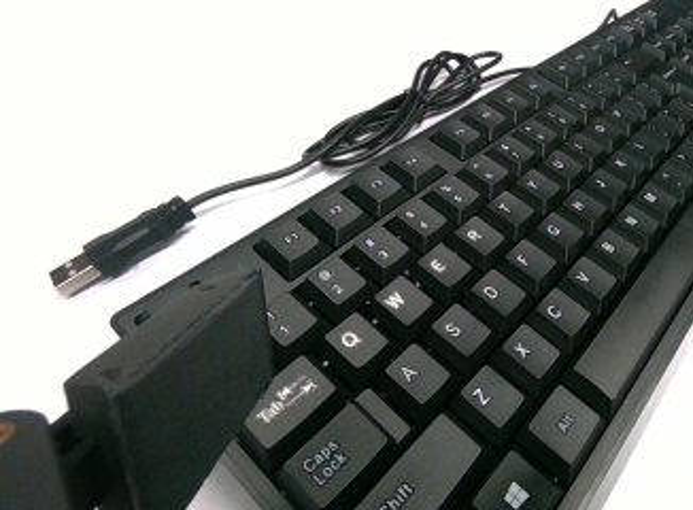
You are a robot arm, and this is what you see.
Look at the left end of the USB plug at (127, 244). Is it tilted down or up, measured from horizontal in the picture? down
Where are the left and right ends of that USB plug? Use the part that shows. (56, 287) and (189, 206)
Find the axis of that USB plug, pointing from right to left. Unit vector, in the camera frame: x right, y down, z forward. x=-0.74, y=0.60, z=-0.30
